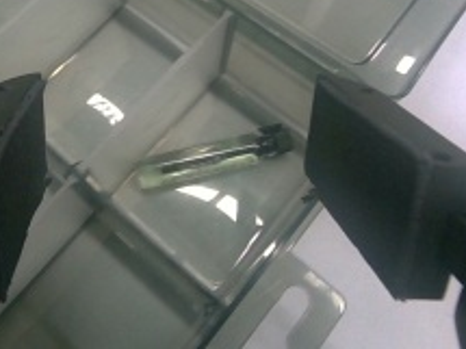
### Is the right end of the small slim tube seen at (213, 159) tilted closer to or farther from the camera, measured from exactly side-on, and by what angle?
9° farther from the camera

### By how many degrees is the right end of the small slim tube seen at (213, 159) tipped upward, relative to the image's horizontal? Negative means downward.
16

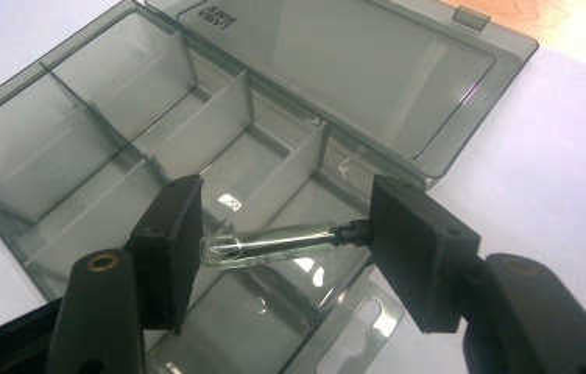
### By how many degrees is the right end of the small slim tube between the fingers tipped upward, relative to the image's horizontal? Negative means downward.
9

